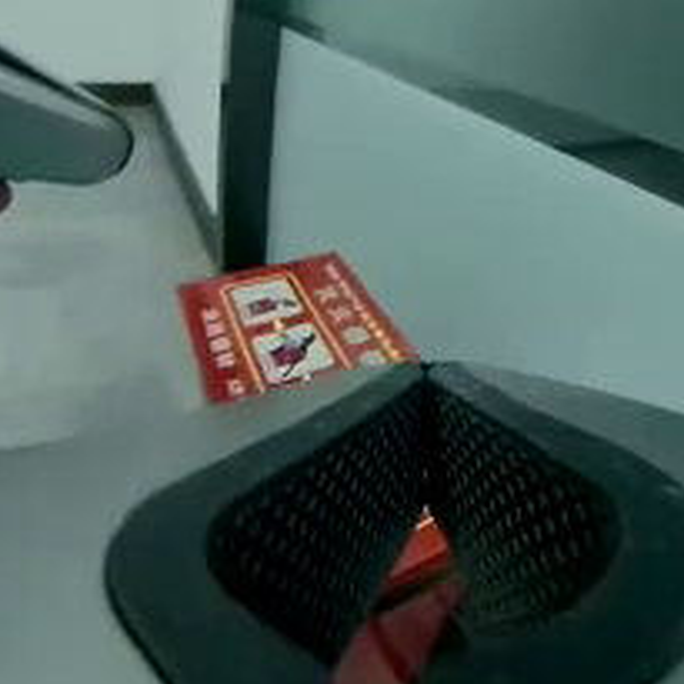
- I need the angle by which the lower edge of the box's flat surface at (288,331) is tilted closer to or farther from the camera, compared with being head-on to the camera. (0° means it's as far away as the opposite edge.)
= 47° closer to the camera
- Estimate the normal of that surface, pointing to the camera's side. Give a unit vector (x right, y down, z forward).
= [0.01, -0.72, -0.70]
